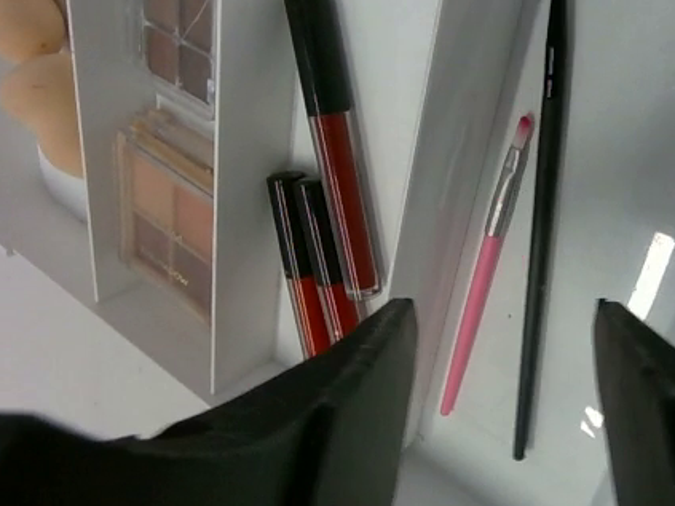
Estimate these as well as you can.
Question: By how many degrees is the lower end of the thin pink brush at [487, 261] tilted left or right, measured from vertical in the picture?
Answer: 15 degrees left

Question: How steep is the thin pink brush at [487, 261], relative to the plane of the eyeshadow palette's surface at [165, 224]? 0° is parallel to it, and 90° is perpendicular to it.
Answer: 0 degrees

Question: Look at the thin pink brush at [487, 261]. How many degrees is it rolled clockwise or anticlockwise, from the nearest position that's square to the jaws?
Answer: 16 degrees clockwise

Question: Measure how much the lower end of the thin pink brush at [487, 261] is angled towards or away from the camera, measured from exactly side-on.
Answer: 34 degrees away from the camera

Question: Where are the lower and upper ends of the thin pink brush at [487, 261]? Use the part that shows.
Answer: [445, 414] and [528, 112]

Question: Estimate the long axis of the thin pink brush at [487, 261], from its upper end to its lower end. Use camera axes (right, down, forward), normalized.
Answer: [-0.11, 0.83, 0.55]

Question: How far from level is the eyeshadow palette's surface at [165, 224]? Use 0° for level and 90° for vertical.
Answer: 1 degree

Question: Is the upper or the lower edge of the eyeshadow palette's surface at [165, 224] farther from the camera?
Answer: The lower edge

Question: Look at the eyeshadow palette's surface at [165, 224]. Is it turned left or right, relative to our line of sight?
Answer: Left

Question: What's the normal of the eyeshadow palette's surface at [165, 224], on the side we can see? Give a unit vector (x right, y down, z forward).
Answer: [-0.68, 0.34, -0.65]

